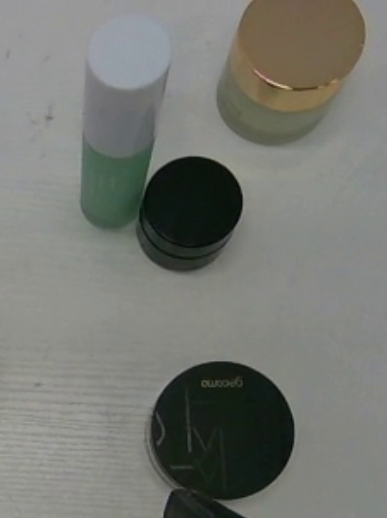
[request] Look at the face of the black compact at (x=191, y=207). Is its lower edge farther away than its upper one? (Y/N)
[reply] N
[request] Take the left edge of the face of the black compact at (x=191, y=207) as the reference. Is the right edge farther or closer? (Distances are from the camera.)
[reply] Farther
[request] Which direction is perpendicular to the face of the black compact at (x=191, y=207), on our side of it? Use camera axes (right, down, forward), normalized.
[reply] [0.16, -0.34, -0.93]
